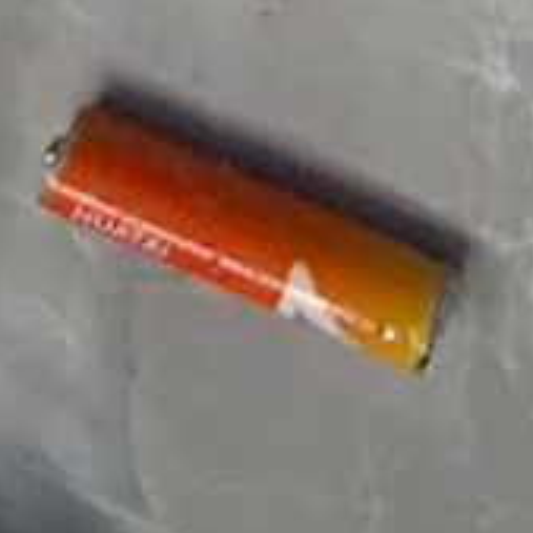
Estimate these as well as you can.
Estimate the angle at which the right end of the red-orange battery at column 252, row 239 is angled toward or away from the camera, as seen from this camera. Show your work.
Ends: right column 443, row 322; left column 56, row 154
Axis, left to right (right, down, forward): (0.92, 0.40, -0.04)
Result: 3 degrees toward the camera
